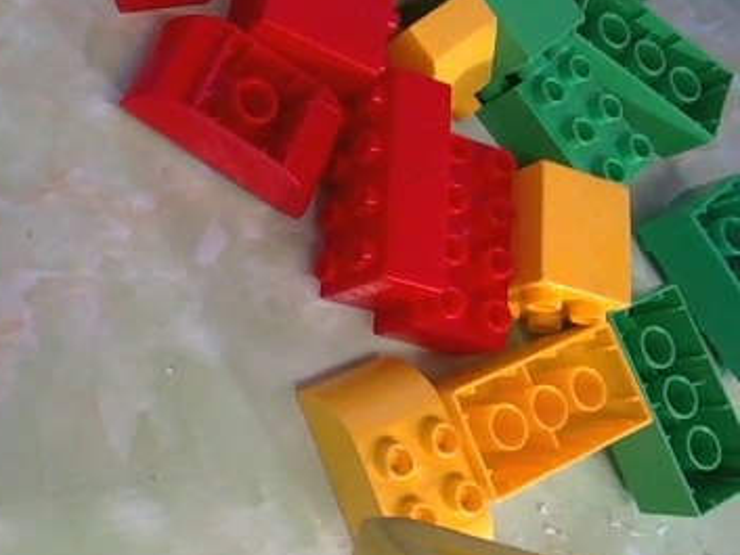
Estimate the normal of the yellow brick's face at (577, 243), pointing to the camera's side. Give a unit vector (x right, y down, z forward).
x=0.55, y=-0.23, z=-0.80
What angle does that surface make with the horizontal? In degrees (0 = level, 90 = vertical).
2°.
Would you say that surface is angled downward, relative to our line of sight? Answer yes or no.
No.
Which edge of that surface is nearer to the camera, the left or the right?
The left edge.
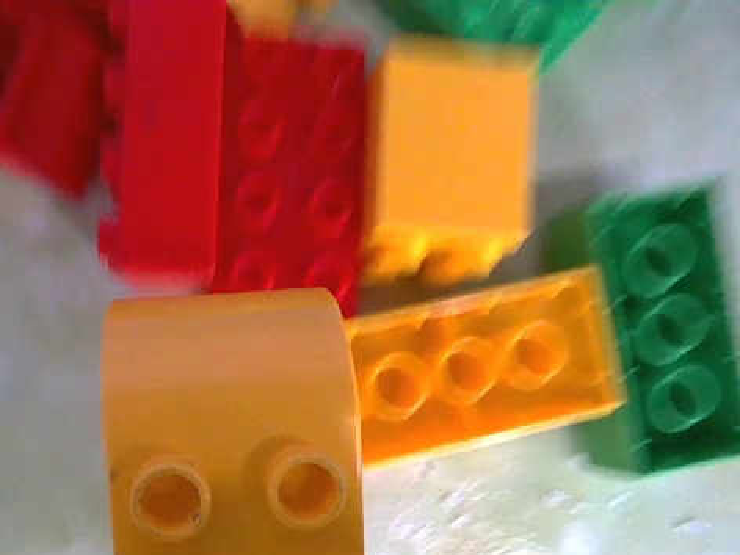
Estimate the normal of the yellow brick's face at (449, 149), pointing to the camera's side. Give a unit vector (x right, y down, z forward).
x=0.27, y=-0.17, z=-0.95
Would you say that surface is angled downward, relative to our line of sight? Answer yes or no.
No.
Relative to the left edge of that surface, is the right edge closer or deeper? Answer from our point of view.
Deeper.
